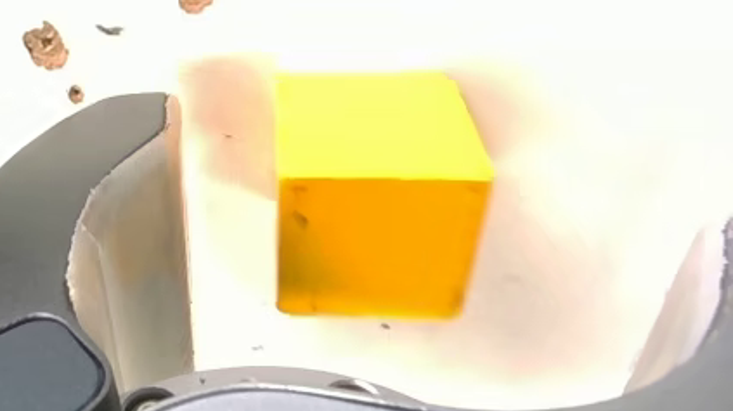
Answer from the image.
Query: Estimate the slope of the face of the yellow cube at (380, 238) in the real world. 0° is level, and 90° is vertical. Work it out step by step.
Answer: Normal (right, down, forward): [0.12, 0.58, -0.80]
Up: [0.09, 0.64, -0.76]
Result: 4°
